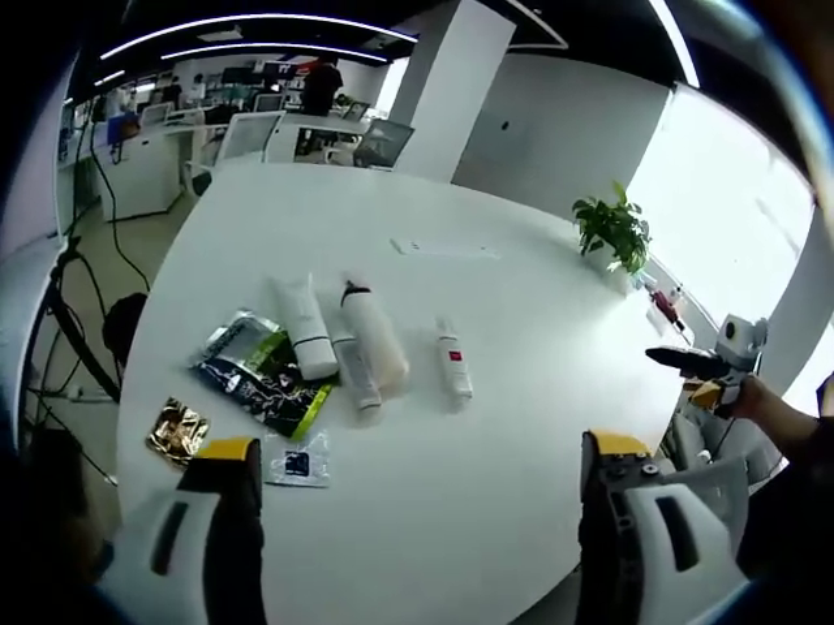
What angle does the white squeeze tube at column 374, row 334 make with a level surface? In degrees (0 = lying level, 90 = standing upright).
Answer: 2 deg
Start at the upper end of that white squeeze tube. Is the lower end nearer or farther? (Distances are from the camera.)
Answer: nearer
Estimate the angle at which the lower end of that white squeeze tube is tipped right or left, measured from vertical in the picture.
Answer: right by 24 deg
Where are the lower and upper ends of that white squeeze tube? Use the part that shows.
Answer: column 400, row 390 and column 350, row 278
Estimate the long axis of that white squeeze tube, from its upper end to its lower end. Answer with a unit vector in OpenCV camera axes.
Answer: [0.42, 0.72, -0.55]
